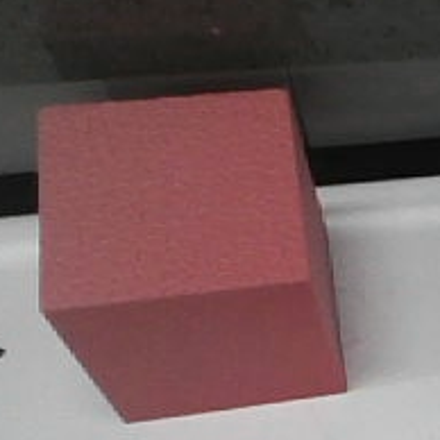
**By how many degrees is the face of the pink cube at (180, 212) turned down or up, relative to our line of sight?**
Up by 37 deg

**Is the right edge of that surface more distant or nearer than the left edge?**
Nearer

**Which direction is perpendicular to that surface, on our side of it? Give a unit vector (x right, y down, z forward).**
(-0.22, -0.57, -0.79)

